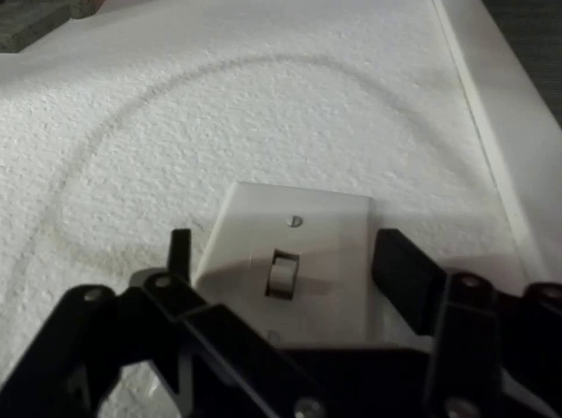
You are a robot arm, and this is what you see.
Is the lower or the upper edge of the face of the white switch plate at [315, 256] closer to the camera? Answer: Lower.
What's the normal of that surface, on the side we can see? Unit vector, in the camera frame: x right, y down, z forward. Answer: [0.02, -0.76, -0.65]
